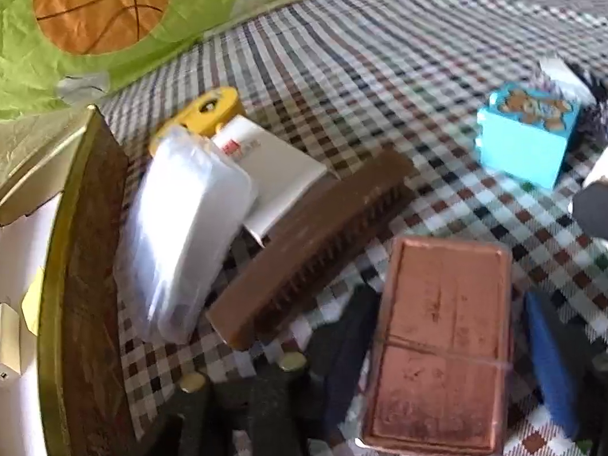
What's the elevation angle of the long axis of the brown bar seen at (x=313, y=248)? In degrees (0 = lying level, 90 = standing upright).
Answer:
1°.
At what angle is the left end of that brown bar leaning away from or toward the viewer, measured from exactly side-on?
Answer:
Toward by 10°.
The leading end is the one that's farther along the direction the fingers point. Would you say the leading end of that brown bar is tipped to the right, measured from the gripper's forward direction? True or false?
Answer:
True.
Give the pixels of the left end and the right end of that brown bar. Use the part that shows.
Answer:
(x=225, y=341) and (x=408, y=158)
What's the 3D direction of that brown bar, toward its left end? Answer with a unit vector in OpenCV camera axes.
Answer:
x=-0.72, y=0.67, z=-0.17
